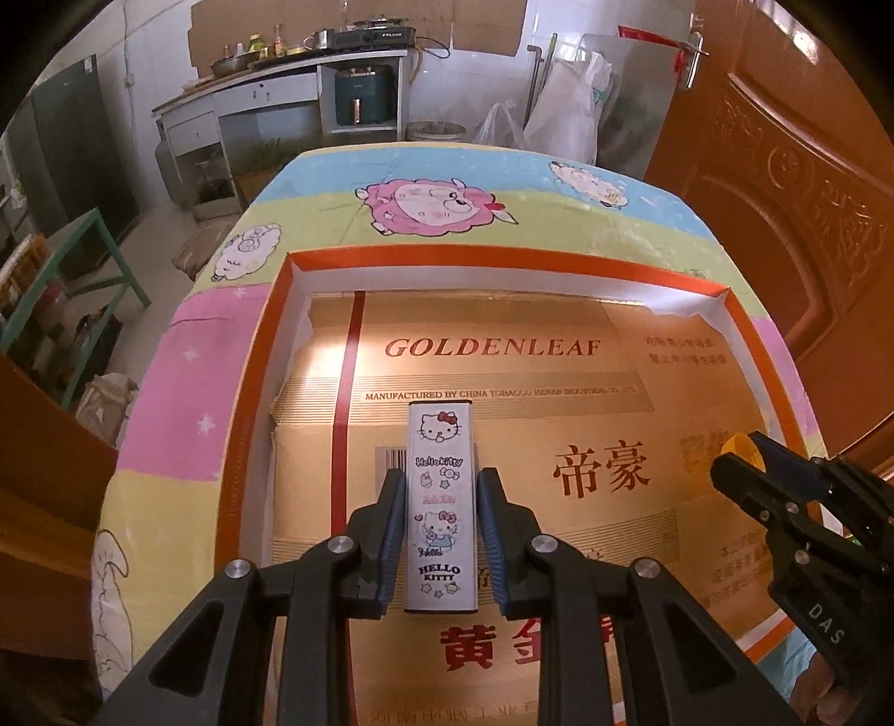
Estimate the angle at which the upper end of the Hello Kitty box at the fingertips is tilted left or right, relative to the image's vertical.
0 degrees.

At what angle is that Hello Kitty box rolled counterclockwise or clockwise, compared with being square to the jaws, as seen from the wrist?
0 degrees.

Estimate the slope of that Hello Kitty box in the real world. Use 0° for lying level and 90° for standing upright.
5 degrees.

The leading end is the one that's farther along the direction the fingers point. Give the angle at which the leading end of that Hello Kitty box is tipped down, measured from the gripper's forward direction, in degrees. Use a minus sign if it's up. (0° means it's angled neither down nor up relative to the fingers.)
-48

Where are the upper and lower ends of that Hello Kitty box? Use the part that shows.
(442, 400) and (442, 614)

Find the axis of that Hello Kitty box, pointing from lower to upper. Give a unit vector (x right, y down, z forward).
[0.00, -0.85, 0.52]

